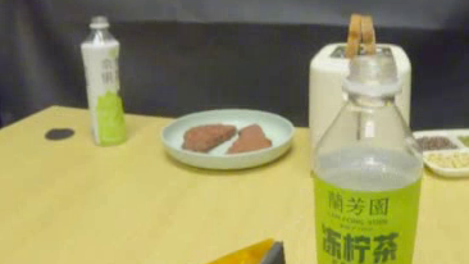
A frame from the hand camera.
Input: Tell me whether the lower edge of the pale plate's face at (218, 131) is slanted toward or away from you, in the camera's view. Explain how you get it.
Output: Normal (right, down, forward): [-0.01, -0.92, -0.38]
Result: toward
